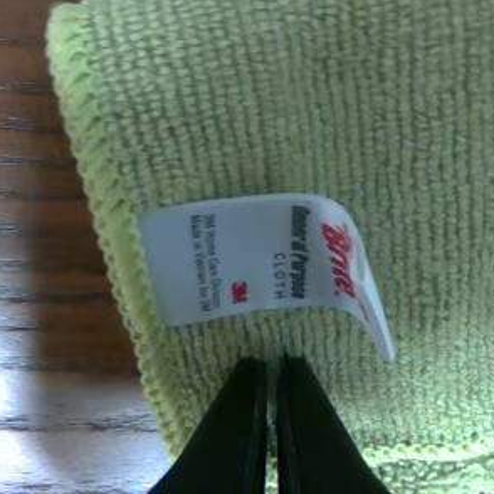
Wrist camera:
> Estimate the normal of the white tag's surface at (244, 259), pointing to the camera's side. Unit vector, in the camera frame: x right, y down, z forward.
x=0.08, y=0.43, z=-0.90
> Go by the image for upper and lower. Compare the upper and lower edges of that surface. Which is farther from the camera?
lower
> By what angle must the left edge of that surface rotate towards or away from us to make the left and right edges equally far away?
turn it 5° away from us
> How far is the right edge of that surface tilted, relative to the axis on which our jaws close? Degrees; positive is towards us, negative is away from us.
-7
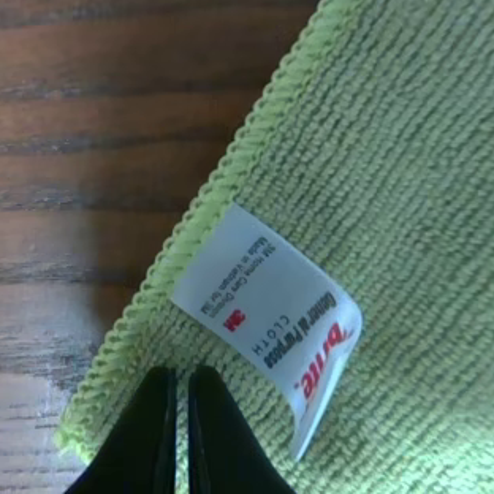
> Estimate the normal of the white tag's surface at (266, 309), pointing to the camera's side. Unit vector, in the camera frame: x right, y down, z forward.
x=-0.02, y=0.15, z=-0.99
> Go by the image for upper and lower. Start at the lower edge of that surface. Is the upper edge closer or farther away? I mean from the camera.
closer
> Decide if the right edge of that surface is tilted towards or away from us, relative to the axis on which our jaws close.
towards
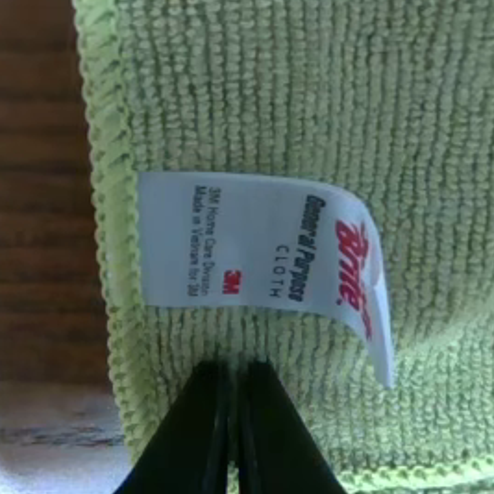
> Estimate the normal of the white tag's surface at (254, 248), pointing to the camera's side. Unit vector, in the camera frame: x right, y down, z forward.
x=0.02, y=0.37, z=-0.93
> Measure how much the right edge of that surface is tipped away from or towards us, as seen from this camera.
2° away
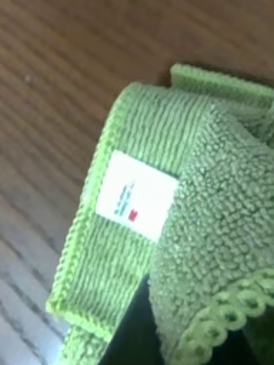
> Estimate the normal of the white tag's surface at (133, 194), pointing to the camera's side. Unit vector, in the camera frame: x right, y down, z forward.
x=-0.43, y=0.09, z=-0.90
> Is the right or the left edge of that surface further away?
left
